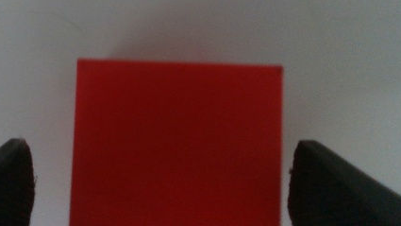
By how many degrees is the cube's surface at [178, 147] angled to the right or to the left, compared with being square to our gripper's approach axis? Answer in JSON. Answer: {"direction": "right", "degrees": 2}
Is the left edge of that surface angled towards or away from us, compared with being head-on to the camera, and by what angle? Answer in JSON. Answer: {"direction": "towards", "degrees": 7}
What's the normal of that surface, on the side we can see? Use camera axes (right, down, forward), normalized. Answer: (0.16, 0.06, -0.98)
